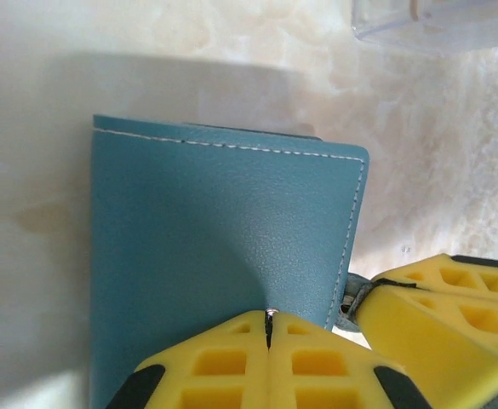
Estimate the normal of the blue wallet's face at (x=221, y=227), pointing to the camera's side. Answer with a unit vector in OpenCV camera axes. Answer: x=0.37, y=0.31, z=-0.88
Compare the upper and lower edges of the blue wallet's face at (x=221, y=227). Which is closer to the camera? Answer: Upper
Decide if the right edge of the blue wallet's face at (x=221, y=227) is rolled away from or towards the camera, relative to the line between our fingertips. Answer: Away
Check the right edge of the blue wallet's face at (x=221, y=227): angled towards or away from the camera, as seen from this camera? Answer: Away
